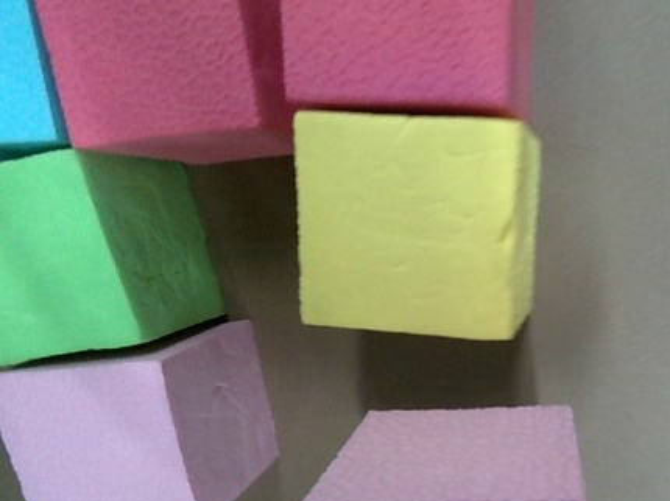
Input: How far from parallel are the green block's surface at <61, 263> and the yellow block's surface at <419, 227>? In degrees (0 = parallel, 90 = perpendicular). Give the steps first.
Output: Normal (right, down, forward): (-0.25, 0.07, -0.97)
Other normal: (-0.39, 0.08, -0.92)
Result: 9 degrees.
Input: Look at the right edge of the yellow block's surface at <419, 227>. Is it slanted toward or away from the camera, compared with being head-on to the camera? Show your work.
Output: Normal (right, down, forward): (-0.39, 0.08, -0.92)
Result: Toward.
